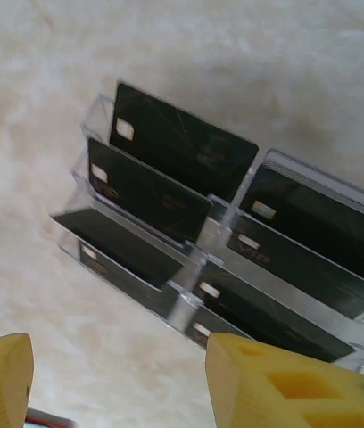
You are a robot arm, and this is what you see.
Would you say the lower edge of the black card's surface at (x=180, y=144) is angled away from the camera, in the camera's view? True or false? true
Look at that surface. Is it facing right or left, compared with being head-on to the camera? left
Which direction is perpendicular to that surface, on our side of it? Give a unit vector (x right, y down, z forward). [-0.47, 0.47, -0.74]
